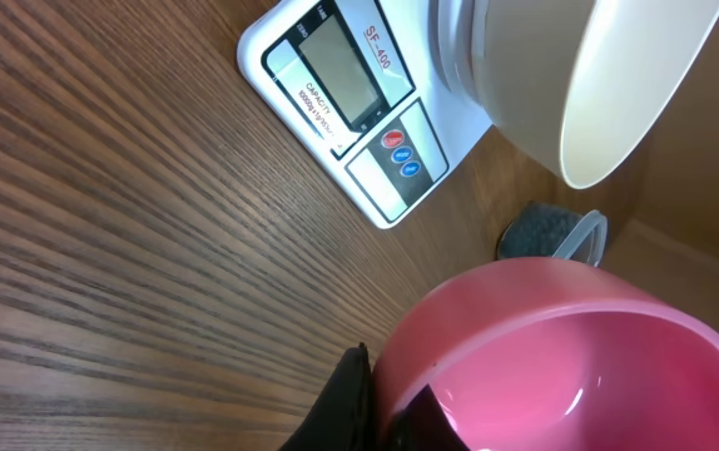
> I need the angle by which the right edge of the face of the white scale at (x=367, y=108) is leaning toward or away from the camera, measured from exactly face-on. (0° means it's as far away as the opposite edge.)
37° away
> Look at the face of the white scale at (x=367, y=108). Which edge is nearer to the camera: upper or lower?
upper
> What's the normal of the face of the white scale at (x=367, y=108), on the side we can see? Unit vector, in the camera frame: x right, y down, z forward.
(0.55, 0.56, -0.62)
